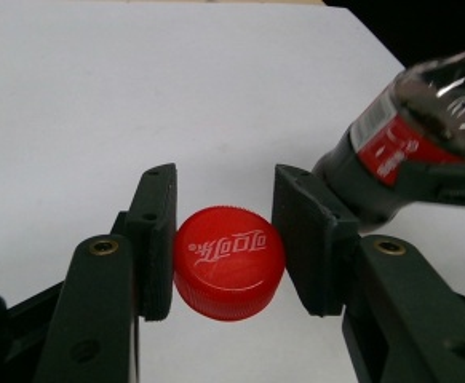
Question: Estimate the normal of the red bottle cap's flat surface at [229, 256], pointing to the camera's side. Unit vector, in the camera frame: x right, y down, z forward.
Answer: (0.12, -0.66, -0.74)

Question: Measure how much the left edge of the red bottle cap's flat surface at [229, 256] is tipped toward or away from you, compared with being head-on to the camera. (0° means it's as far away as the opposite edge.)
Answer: toward by 8 deg

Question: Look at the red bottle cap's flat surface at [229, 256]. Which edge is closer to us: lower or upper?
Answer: lower

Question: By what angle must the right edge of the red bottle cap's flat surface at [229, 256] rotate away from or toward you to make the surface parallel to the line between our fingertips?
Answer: turn it toward me by 3 deg

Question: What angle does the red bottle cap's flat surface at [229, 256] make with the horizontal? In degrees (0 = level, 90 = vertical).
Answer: 18 deg

